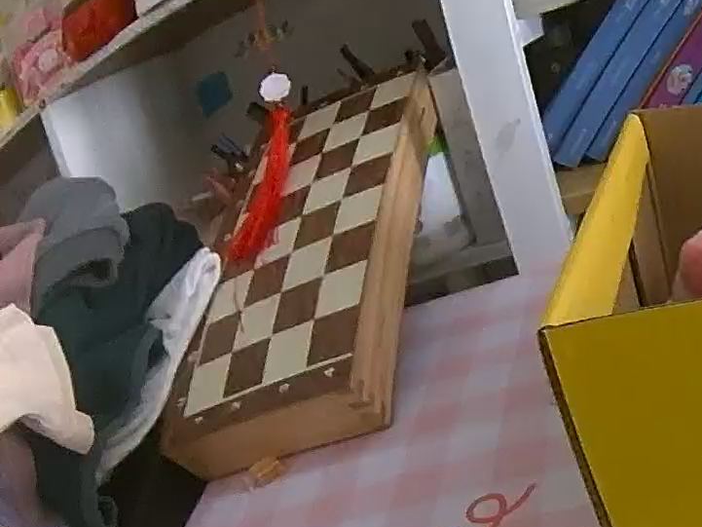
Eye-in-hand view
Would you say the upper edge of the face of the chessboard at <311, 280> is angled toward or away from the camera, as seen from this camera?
away
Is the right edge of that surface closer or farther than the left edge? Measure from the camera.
closer
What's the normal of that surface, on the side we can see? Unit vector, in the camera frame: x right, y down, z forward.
x=-0.51, y=-0.62, z=-0.60
